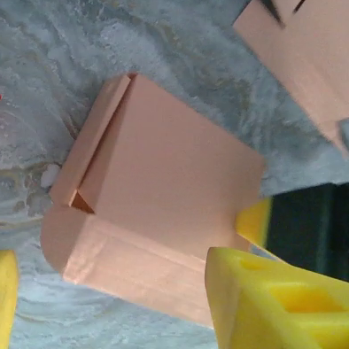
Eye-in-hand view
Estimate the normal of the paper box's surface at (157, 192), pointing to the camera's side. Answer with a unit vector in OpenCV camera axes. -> (0.66, -0.11, -0.74)
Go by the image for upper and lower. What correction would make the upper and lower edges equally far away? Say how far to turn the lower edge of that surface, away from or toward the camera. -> turn it 5° away from the camera
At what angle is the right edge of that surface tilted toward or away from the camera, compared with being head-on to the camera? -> 39° away
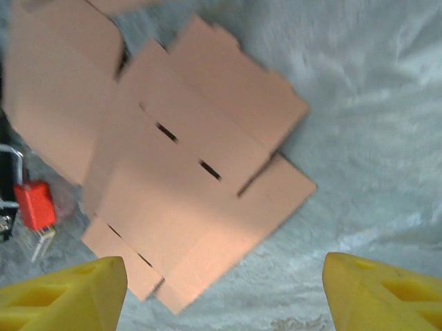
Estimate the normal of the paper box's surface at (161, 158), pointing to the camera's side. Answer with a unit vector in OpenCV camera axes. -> (-0.46, 0.30, -0.83)
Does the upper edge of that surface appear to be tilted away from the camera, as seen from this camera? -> no
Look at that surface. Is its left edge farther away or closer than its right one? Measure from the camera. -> farther away
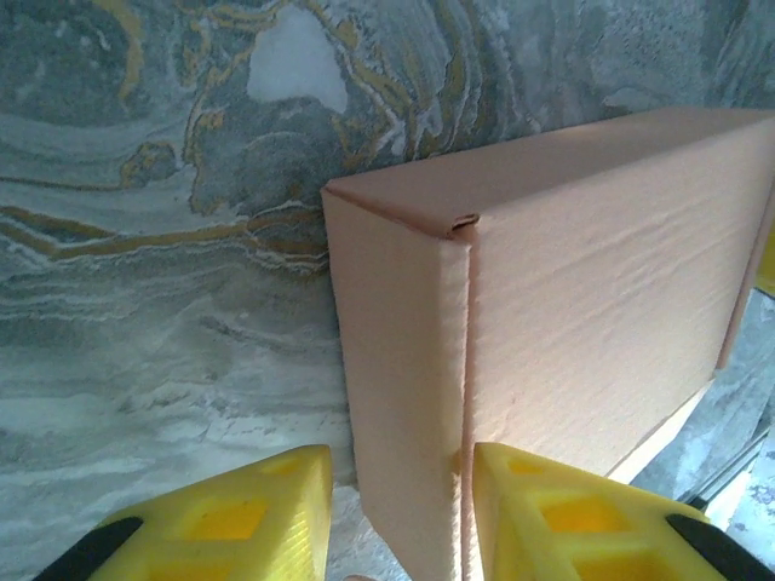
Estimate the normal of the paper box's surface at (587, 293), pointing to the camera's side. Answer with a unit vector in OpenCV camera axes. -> (0.59, 0.32, -0.74)
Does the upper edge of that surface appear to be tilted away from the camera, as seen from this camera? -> no
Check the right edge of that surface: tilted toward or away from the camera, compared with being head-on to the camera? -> away
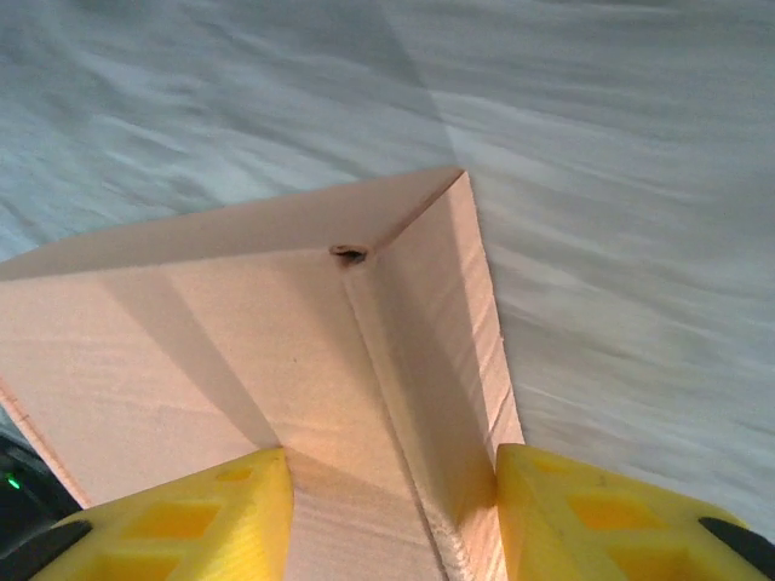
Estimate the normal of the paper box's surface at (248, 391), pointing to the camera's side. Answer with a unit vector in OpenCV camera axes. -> (-0.43, 0.44, -0.79)
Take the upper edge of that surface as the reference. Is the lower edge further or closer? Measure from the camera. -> further
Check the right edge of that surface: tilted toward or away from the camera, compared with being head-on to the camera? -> toward
